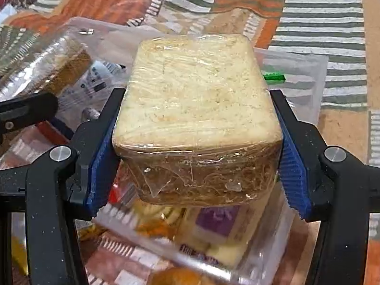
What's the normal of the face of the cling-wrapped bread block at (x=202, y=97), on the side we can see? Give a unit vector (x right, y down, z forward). [-0.05, -0.61, -0.79]
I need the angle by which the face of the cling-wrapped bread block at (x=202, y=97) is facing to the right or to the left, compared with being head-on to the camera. 2 deg left
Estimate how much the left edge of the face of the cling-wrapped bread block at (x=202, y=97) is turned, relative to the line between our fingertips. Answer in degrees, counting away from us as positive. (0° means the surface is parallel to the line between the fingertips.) 3
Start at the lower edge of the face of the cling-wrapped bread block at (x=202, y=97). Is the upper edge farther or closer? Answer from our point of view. farther
